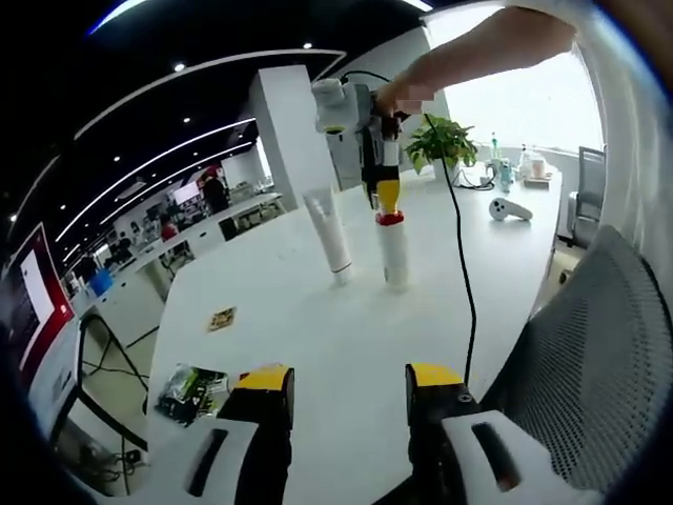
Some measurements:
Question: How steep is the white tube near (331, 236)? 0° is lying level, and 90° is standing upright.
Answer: 88 deg.

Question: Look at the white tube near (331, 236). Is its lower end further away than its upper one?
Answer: Yes.

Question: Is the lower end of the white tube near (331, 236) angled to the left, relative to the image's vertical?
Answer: No.

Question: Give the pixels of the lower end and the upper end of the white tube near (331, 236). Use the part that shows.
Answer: (346, 283) and (315, 188)

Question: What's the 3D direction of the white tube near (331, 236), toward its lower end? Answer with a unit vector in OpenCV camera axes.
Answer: x=0.28, y=0.88, z=0.38

